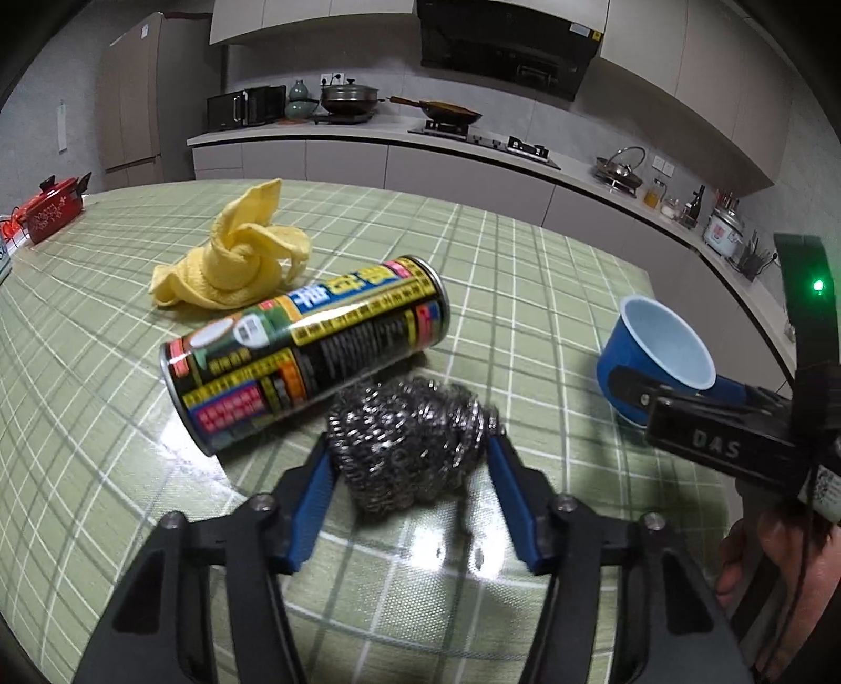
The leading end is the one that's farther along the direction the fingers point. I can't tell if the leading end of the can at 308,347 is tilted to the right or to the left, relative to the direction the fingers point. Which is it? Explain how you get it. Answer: Ends: right 445,288; left 176,411
Axis, left to right (right, down, forward): x=0.77, y=-0.39, z=0.51
Fingers: x=-0.04, y=-0.21, z=0.98
Result: to the right
